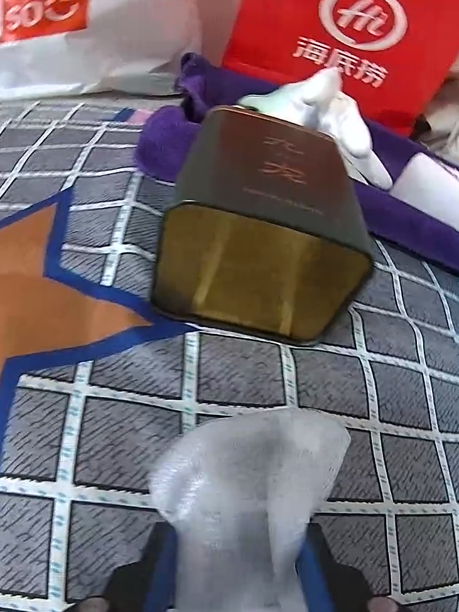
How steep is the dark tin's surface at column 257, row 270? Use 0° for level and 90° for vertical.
90 deg
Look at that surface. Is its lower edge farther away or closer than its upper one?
farther away
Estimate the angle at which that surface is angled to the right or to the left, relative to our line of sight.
3 deg left
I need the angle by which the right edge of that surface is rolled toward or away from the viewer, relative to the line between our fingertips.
4 deg toward
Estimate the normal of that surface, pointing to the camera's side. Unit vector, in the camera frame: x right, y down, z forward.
(-0.08, 0.73, -0.68)
